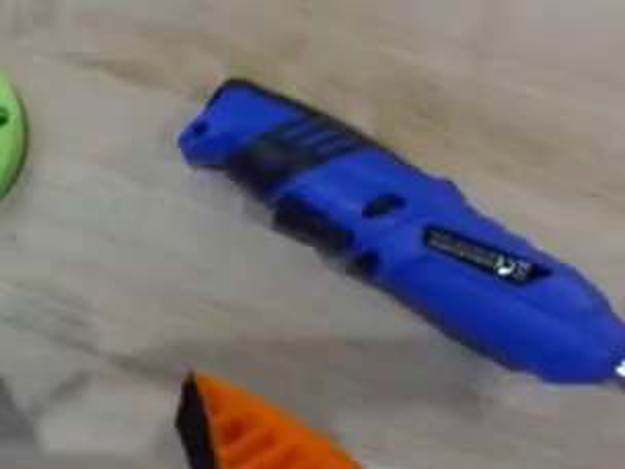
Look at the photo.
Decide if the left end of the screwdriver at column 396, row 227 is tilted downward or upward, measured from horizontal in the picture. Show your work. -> Ends: left column 205, row 99; right column 624, row 380
Result: upward
